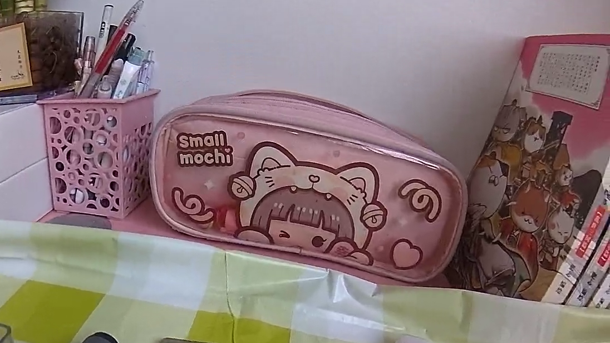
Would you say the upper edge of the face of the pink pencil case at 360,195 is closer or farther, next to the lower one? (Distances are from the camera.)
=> Closer.
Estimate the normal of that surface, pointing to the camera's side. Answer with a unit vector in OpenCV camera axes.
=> [0.07, 0.23, -0.97]
